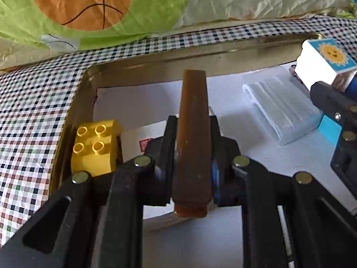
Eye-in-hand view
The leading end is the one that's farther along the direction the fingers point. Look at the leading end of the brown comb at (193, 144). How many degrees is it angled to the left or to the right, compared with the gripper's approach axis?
3° right

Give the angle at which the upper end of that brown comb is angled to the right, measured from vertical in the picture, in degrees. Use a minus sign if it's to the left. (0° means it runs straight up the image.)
2

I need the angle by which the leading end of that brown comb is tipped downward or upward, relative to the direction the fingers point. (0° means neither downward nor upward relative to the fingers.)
16° up

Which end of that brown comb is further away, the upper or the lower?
upper

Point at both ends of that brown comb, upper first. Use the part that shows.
(196, 70) and (190, 217)

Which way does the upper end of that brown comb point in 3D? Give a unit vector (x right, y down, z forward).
x=0.09, y=-0.75, z=0.65

